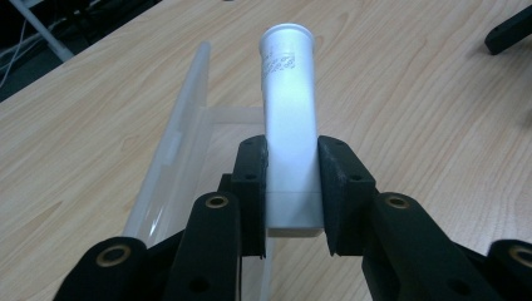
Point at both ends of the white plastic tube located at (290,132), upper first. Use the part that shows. (284,24) and (295,236)
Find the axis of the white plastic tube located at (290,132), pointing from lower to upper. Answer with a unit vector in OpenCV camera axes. x=-0.02, y=-0.94, z=0.34
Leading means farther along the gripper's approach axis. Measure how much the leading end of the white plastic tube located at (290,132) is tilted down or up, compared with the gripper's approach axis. up by 53 degrees
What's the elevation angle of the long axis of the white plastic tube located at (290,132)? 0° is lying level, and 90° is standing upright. 13 degrees
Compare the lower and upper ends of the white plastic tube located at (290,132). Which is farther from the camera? upper
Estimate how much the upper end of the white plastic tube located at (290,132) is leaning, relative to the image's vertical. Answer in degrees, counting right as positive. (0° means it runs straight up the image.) -3
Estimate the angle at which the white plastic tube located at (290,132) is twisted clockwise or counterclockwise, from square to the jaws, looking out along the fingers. counterclockwise by 1 degree
